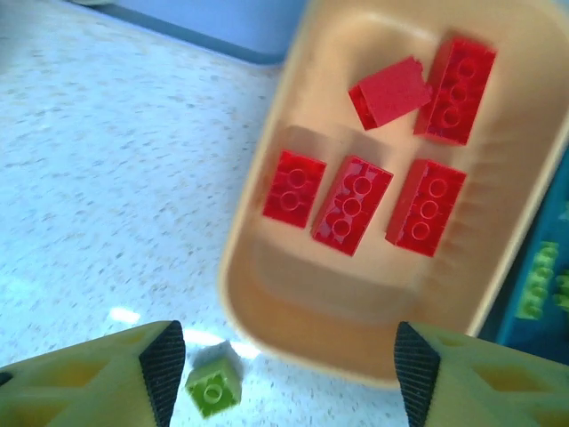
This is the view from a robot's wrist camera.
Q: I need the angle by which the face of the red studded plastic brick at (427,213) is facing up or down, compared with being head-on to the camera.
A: 8° down
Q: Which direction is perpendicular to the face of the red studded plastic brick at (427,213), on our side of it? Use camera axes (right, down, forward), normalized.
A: [-0.03, 0.13, -0.99]
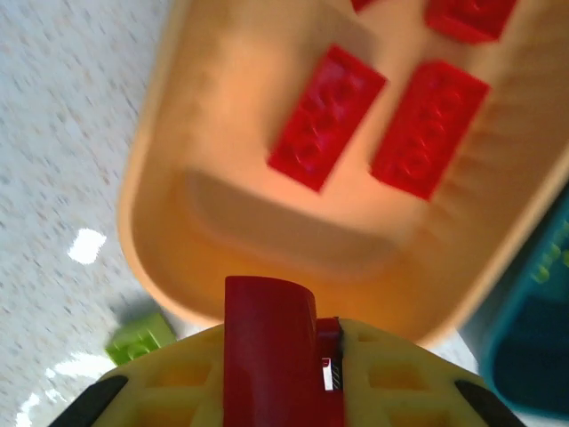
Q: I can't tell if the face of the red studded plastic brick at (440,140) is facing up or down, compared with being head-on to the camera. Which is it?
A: down
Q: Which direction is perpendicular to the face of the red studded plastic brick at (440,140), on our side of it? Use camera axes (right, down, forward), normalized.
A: [0.02, 0.34, -0.94]
